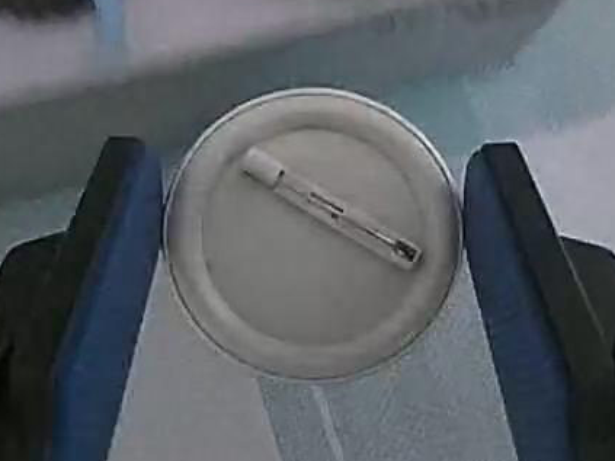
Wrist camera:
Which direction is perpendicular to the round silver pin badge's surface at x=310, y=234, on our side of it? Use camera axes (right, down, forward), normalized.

x=0.04, y=0.01, z=-1.00

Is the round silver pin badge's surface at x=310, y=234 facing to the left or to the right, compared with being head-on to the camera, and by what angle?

right by 2°

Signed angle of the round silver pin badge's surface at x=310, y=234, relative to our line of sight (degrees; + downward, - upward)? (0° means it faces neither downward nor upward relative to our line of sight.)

1

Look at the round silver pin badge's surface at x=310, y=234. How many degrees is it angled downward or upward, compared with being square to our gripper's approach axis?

up by 33°

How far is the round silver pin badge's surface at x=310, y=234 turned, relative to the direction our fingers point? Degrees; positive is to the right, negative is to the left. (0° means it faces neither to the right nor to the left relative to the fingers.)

2

